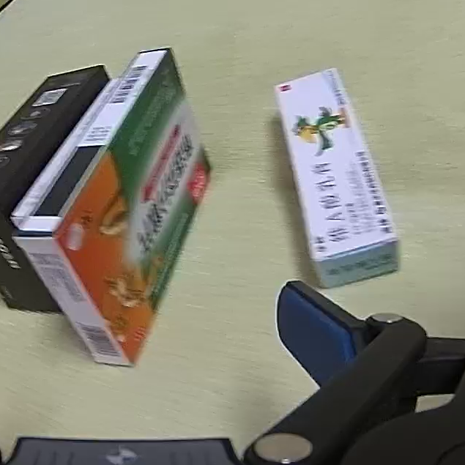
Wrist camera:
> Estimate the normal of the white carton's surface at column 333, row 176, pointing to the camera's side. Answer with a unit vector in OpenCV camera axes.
x=-0.28, y=-0.58, z=-0.77
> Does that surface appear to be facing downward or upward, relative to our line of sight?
Upward.
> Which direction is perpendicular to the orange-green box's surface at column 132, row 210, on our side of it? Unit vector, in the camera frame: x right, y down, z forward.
x=0.95, y=0.00, z=-0.30
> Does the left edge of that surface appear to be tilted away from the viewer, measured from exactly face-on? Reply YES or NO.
NO
